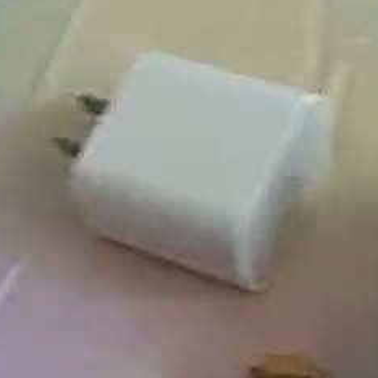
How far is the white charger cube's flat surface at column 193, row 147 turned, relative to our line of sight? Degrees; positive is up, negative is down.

34

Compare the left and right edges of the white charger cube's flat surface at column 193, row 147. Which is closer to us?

the right edge

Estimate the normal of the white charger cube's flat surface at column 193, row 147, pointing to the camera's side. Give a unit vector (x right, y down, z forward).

(-0.22, -0.51, -0.83)

